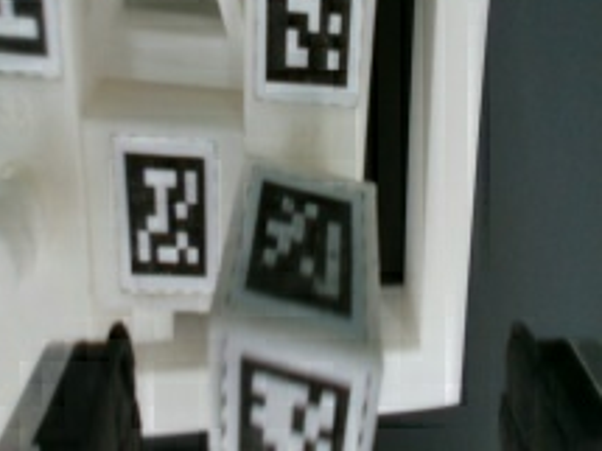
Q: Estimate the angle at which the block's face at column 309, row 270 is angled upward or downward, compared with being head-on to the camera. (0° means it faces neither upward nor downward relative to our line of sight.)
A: up by 45°
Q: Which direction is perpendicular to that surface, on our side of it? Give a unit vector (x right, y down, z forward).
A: (0.09, -0.74, -0.66)
